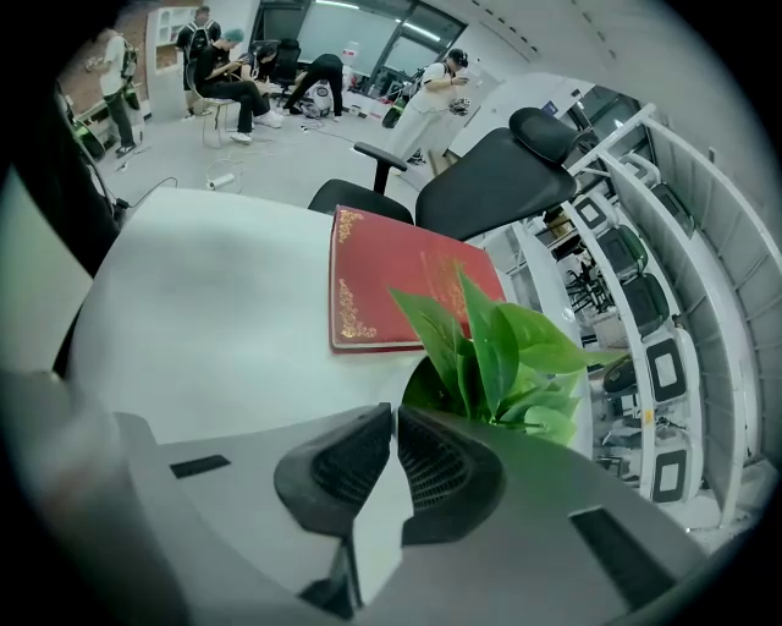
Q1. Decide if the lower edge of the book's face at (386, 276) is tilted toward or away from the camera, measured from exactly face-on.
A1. Toward

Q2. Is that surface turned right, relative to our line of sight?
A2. Yes

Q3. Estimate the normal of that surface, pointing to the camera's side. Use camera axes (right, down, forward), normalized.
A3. x=0.41, y=-0.39, z=-0.82

